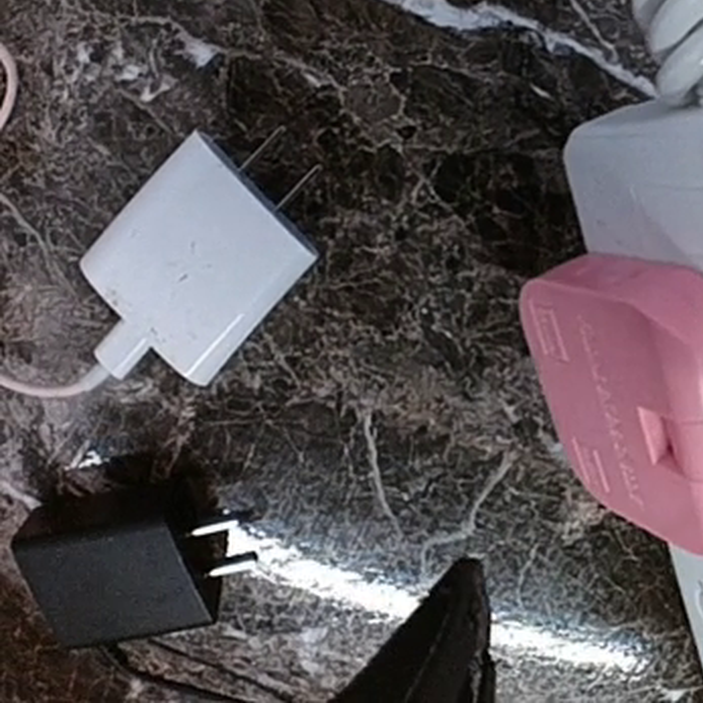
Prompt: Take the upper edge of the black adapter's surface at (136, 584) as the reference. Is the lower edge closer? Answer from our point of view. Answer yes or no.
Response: no

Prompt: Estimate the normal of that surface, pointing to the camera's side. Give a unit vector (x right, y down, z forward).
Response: x=0.08, y=0.25, z=-0.96

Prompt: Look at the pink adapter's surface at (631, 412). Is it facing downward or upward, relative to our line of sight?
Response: down

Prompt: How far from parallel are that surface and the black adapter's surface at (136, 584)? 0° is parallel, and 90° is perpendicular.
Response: 73 degrees

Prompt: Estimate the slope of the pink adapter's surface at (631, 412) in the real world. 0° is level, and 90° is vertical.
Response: 72 degrees

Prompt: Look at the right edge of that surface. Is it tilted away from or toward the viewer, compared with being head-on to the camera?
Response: toward

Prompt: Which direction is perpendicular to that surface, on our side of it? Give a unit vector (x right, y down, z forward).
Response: x=-0.86, y=0.43, z=-0.26

